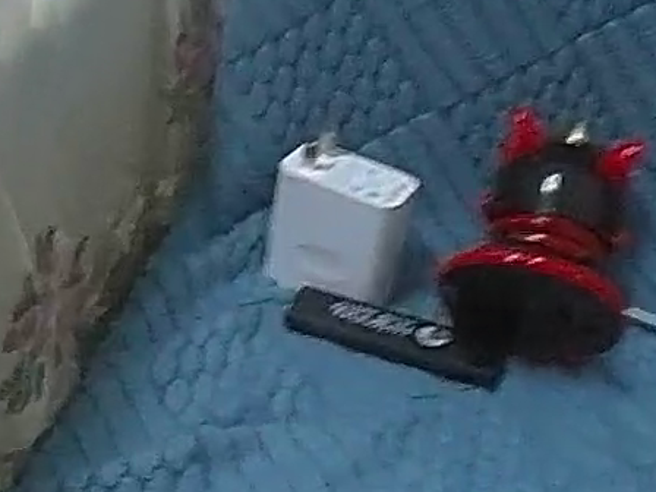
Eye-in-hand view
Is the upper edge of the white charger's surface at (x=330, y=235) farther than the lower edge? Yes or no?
no
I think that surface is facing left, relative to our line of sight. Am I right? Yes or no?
yes
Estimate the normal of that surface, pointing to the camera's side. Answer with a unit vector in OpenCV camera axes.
[-0.44, 0.40, -0.80]
